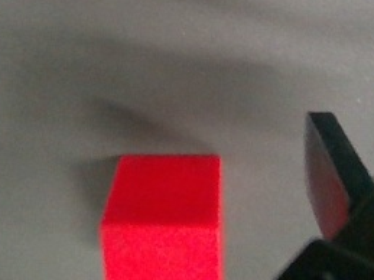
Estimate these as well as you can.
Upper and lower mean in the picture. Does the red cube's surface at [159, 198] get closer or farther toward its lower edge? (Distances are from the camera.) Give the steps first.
Normal (right, down, forward): (-0.01, -0.83, -0.56)
Result: Closer.

